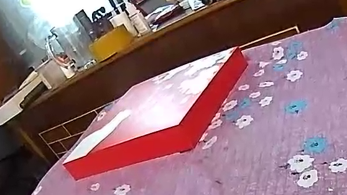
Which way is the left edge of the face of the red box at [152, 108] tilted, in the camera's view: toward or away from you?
away from me
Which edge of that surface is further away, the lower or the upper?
the upper edge
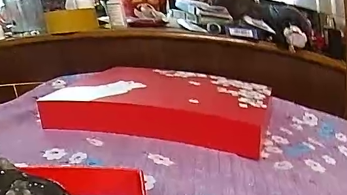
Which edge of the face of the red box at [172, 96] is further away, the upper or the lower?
the upper edge
